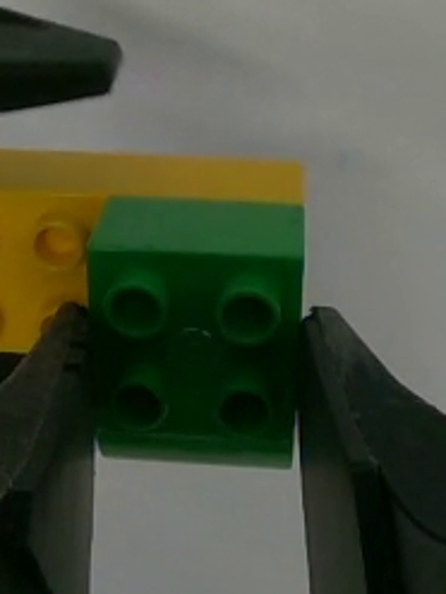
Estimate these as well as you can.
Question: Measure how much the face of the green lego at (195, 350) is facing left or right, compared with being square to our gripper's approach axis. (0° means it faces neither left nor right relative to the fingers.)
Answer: 4° left

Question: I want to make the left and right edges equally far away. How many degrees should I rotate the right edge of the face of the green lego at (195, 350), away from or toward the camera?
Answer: Turn it 5° away from the camera

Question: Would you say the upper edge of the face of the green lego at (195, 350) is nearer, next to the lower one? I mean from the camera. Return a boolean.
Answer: True

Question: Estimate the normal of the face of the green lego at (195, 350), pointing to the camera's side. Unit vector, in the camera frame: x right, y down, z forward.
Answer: [-0.05, 0.45, -0.89]

